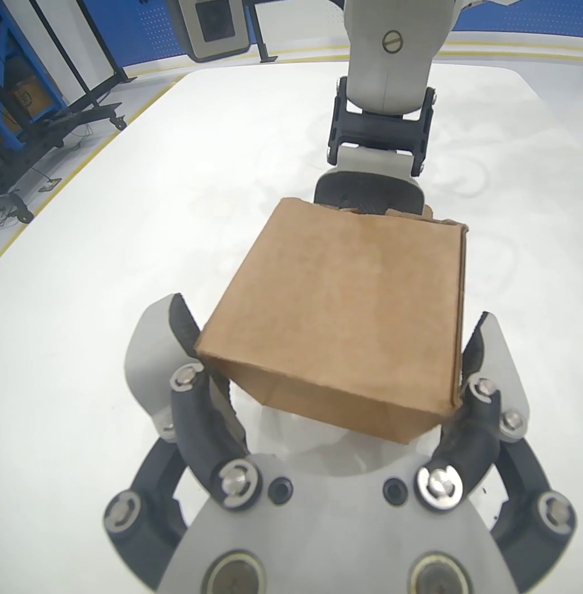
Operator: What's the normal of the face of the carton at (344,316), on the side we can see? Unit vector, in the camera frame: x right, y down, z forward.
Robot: [-0.16, -0.53, -0.83]
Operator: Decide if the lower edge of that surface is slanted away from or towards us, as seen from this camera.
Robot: towards
